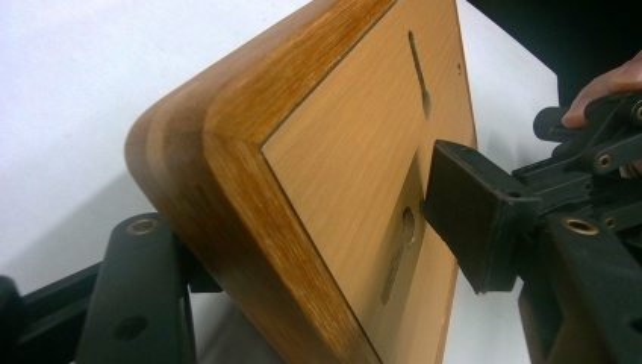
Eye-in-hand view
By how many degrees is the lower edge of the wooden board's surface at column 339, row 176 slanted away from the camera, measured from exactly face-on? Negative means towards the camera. -5
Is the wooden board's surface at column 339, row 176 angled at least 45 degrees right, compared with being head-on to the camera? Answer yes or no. Yes
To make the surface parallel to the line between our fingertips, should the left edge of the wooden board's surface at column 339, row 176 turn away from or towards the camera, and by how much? Turn it away from the camera by 53 degrees
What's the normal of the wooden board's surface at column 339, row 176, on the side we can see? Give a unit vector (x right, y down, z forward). x=0.80, y=-0.04, z=-0.60
